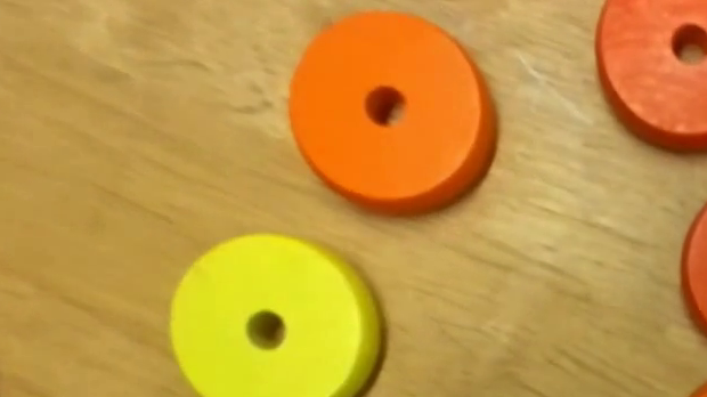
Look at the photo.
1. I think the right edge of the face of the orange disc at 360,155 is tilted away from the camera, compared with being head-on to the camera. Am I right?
No
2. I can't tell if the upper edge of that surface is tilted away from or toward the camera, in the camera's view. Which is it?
Away
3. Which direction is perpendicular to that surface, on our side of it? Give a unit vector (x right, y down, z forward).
(-0.32, -0.20, -0.93)
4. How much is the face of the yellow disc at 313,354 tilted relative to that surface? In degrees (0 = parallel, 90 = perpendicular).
0°
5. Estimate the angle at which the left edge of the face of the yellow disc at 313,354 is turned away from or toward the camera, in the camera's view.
22° away
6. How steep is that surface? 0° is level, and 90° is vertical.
0°
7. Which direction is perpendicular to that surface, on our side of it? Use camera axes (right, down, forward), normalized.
(-0.32, -0.19, -0.93)
